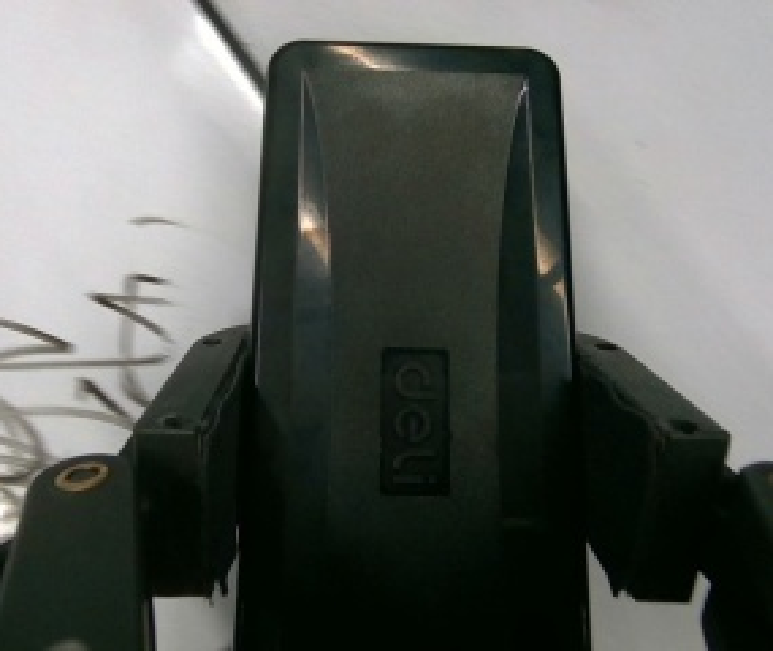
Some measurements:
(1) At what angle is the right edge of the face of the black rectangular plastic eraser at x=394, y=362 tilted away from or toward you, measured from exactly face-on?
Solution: away from me by 7 degrees
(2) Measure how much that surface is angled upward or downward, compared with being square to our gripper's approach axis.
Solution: upward by 28 degrees
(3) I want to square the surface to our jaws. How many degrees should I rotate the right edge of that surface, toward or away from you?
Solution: turn it toward me by 1 degree
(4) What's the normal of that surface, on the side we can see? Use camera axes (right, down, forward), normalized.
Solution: x=0.11, y=-0.17, z=-0.98
